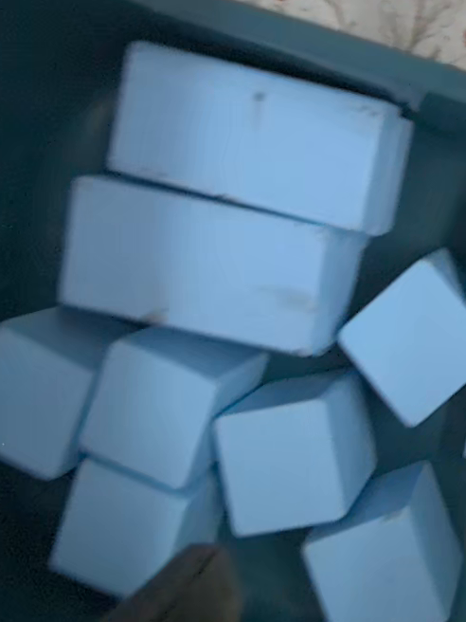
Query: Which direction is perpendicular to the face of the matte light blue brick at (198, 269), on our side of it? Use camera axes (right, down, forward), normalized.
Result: [-0.45, 0.17, -0.88]
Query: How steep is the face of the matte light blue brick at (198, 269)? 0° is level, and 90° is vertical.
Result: 2 degrees
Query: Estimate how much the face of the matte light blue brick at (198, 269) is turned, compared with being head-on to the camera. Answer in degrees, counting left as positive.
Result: 30
